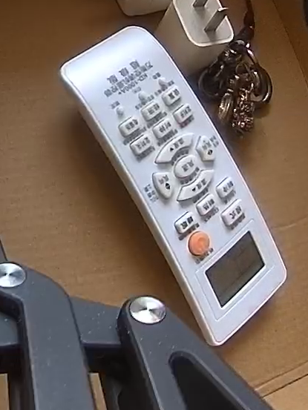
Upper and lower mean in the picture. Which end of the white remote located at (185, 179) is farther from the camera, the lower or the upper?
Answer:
The lower end.
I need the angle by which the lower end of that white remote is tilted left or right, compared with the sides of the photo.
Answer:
Right by 28°.
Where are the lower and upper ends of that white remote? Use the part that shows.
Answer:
(253, 325) and (98, 39)
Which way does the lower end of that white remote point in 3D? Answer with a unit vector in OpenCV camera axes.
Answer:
x=0.50, y=0.85, z=0.16
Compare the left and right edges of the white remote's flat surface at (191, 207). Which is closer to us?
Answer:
The left edge.
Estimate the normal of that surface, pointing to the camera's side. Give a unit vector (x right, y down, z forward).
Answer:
x=0.44, y=-0.09, z=-0.90
